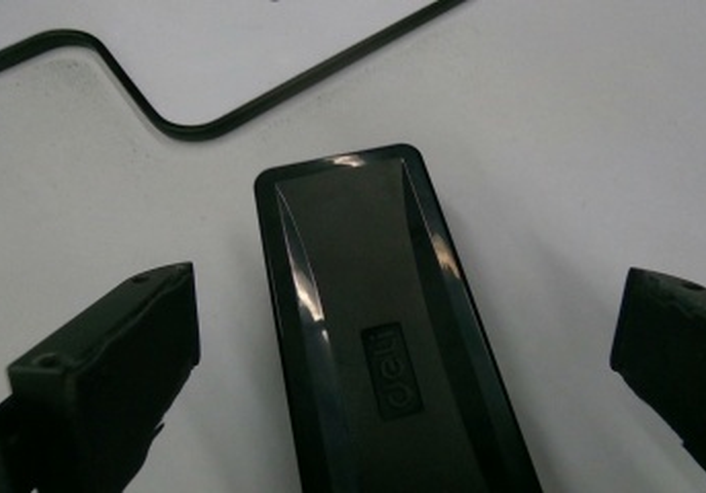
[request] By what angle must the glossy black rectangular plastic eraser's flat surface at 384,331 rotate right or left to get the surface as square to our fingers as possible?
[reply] turn it right by 1 deg
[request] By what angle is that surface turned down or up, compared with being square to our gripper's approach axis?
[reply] up by 42 deg
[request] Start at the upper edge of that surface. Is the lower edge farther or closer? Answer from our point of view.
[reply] closer
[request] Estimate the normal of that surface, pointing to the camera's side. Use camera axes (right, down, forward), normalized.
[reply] (-0.01, -0.41, -0.91)
